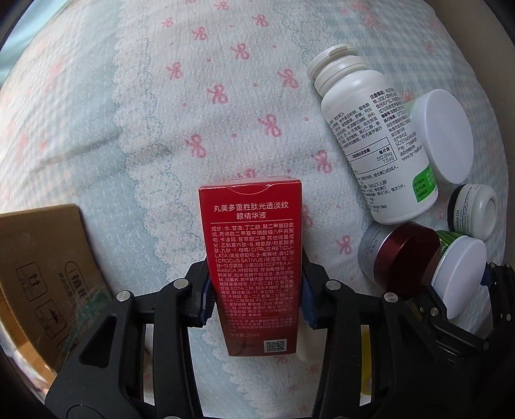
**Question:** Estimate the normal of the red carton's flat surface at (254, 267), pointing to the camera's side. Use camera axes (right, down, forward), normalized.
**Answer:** (0.00, 0.20, -0.98)

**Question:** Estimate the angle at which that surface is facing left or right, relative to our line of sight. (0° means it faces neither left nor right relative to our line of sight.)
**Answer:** 1 degree left

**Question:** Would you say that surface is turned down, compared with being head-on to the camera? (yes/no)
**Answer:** yes

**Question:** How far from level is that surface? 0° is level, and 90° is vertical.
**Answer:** 3 degrees

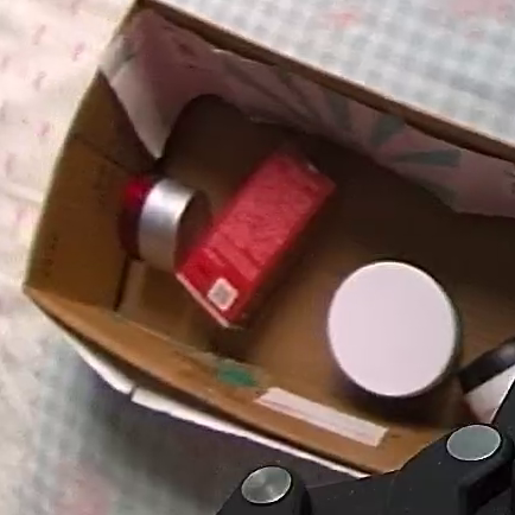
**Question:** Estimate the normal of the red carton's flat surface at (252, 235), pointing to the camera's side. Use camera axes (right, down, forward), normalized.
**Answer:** (-0.23, -0.11, -0.97)

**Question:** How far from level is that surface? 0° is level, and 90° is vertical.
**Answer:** 6 degrees

